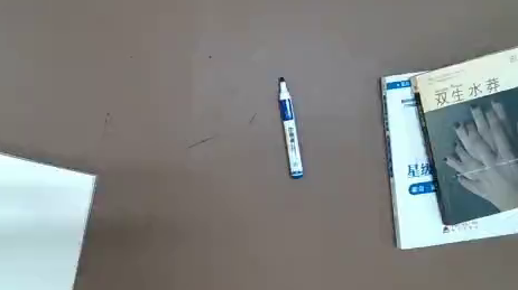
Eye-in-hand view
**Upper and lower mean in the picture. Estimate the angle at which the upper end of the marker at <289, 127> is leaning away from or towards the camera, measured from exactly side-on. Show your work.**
Ends: upper <281, 77>; lower <297, 177>
Axis, lower to upper (right, down, forward): (-0.17, -0.98, -0.08)
Result: 3° towards the camera

